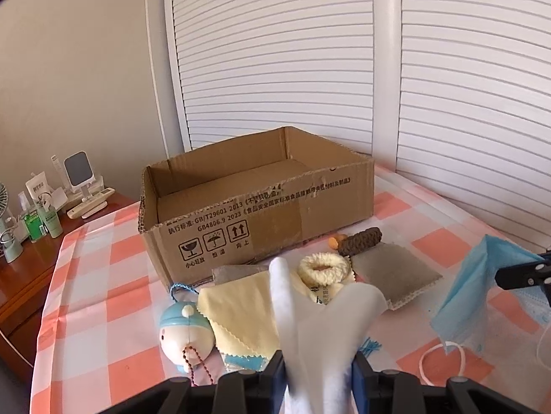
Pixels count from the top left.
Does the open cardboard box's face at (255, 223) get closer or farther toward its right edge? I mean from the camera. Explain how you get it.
Normal (right, down, forward): [0.39, 0.38, -0.84]
Result: farther
